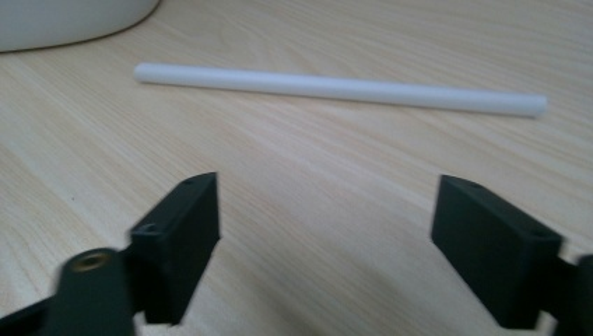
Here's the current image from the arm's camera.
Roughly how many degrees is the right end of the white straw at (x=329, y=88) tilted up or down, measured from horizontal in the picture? Down by 5°.
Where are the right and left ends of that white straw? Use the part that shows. (x=546, y=107) and (x=134, y=71)
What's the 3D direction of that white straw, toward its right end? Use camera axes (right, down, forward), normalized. [0.99, 0.11, -0.07]
